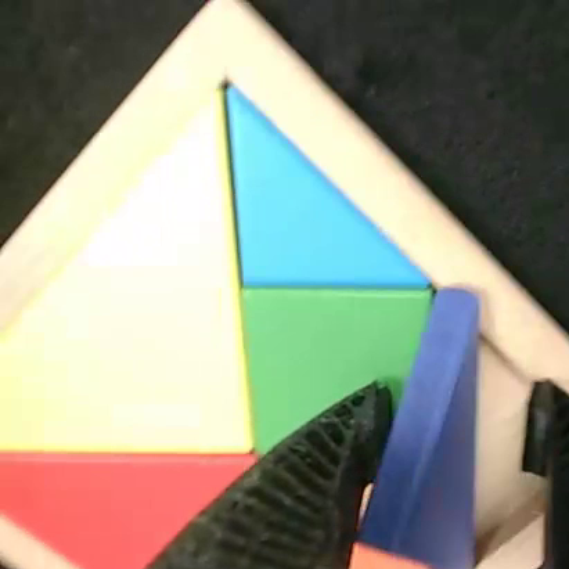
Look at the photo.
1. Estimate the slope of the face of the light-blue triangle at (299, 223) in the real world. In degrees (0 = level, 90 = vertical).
2 degrees
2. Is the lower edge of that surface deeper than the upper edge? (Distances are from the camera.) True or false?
true
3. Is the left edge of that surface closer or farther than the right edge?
farther
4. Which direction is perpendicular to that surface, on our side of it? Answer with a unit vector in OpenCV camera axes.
[-0.21, 0.26, -0.94]
